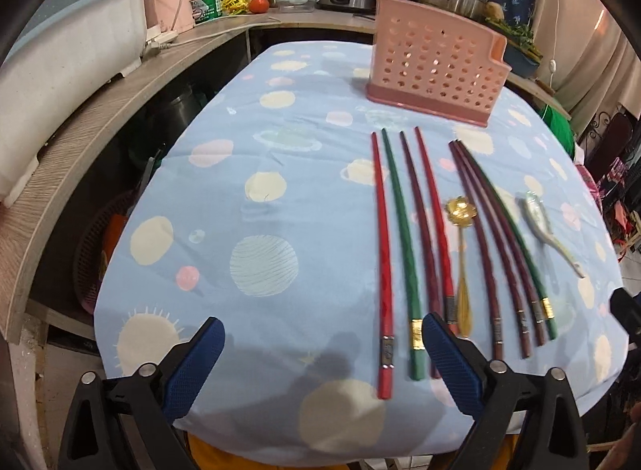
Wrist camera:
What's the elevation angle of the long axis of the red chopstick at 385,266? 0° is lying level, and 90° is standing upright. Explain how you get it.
Ends: lower 384,399; upper 373,132
Axis, upper to lower (right, down, forward): [-0.07, 0.85, -0.51]
Up: [0.02, -0.51, -0.86]
Result: 0 deg

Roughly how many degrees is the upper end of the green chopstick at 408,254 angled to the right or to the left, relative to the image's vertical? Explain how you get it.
Ends: upper 382,129; lower 417,380
Result: 8 deg to the left

